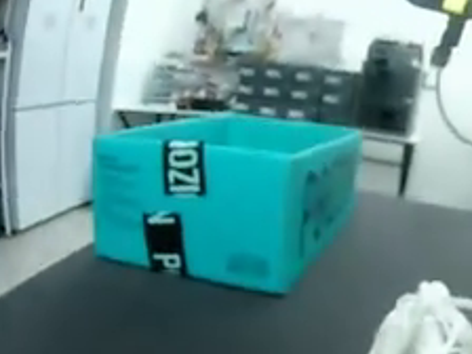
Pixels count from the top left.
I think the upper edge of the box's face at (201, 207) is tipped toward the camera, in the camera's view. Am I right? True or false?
True.
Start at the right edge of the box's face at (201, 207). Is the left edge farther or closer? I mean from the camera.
Farther.
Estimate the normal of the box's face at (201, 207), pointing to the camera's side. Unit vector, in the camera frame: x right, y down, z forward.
x=-0.42, y=0.17, z=-0.89
